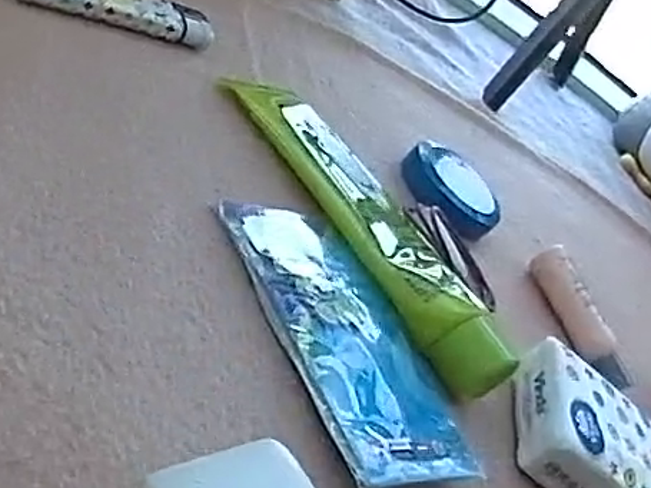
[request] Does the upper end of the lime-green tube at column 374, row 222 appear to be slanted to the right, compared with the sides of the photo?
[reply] No
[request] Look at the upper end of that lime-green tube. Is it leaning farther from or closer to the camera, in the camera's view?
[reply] Farther
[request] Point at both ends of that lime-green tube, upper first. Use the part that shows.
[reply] column 239, row 66 and column 496, row 388
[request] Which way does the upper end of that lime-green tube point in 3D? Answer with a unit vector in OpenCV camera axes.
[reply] x=-0.53, y=-0.71, z=0.46
